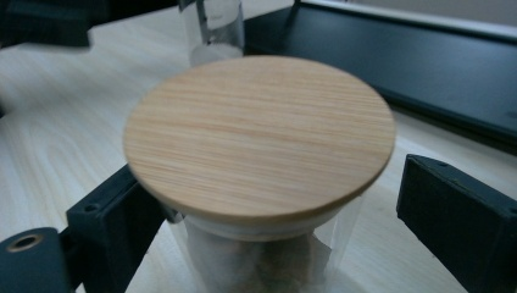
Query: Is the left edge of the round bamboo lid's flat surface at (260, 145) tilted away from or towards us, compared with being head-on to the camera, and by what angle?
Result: 2 degrees away
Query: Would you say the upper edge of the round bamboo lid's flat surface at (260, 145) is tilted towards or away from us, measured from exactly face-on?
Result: away
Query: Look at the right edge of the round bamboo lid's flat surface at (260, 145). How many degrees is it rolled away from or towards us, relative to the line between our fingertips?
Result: 2 degrees towards
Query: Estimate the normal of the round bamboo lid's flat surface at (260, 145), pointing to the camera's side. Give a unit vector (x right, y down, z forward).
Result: (-0.03, -0.75, -0.66)
